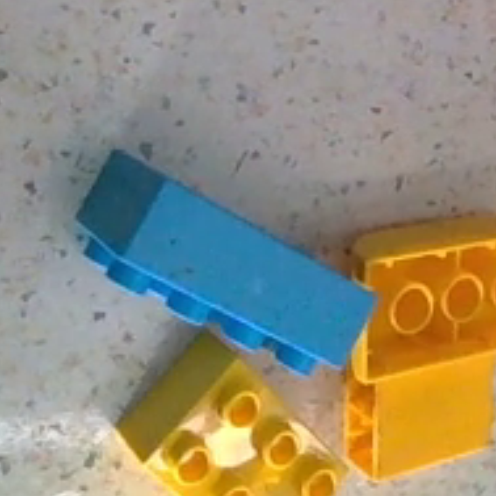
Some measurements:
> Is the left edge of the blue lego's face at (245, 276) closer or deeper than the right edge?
Closer.
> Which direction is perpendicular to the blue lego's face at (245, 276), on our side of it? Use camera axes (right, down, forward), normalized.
x=0.43, y=0.27, z=-0.86
